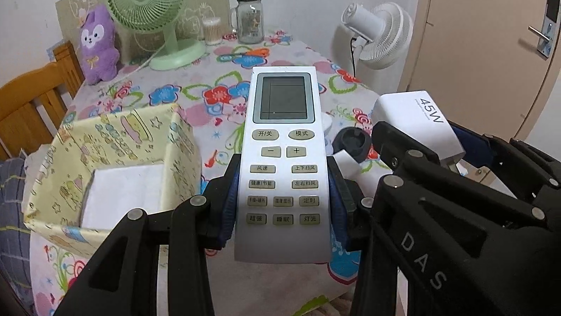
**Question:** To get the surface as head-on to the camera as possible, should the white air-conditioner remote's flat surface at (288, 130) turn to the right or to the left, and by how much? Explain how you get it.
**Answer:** Normal (right, down, forward): x=-0.02, y=-0.43, z=-0.90
Result: 0°

